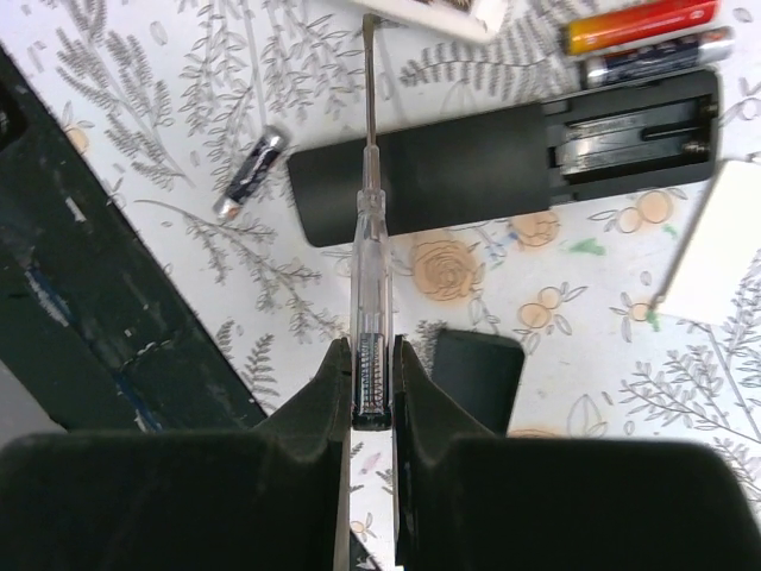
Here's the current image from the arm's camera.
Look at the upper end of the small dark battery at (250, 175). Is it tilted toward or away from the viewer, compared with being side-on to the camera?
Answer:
Toward
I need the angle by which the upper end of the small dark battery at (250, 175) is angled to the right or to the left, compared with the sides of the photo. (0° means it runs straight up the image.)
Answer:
Right by 34°
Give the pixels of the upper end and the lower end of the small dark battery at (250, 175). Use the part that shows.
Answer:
(281, 130) and (221, 219)
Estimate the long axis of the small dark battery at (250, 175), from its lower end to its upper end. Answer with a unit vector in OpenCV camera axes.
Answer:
x=0.62, y=-0.69, z=-0.36
